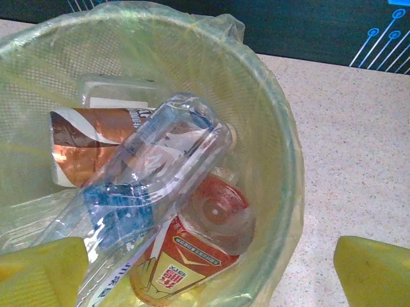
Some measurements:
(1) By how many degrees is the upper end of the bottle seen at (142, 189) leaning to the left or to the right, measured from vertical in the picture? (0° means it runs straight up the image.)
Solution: 39 deg to the right
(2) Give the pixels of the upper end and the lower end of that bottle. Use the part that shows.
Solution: (209, 105) and (59, 293)
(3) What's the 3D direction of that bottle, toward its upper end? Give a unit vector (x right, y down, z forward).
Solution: x=0.60, y=-0.78, z=0.17
